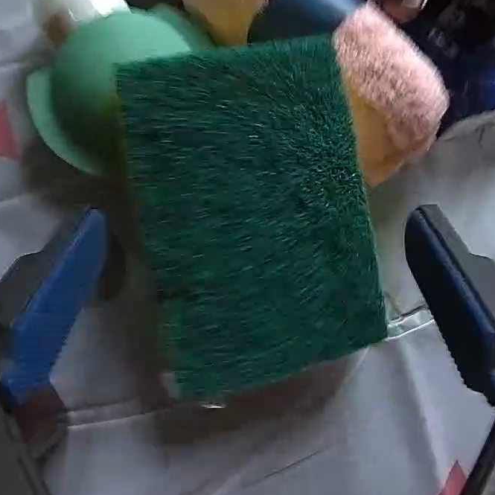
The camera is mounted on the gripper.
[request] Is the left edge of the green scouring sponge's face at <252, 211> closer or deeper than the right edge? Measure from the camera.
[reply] closer
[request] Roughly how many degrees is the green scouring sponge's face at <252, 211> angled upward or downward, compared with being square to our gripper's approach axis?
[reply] up by 29°
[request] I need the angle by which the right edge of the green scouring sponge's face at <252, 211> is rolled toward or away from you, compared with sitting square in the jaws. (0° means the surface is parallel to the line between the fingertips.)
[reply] away by 10°
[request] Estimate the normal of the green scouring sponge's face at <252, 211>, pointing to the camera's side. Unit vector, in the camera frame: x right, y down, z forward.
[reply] (0.17, 0.12, -0.98)
